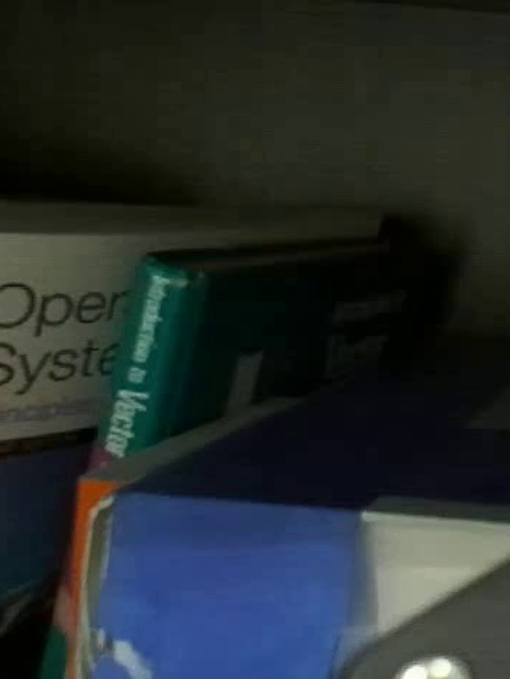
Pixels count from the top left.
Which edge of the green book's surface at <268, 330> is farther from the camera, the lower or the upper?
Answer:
The lower edge.
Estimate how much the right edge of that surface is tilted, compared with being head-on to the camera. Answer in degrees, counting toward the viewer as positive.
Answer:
-57
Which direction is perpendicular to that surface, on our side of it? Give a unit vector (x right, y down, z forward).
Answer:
[0.82, 0.19, -0.54]
